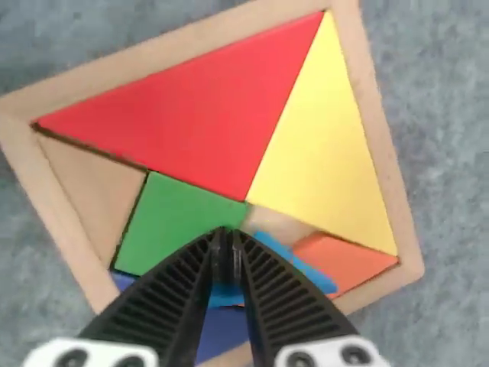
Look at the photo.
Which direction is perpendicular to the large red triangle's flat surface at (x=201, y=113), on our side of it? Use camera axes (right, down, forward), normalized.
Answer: x=0.19, y=0.21, z=-0.96
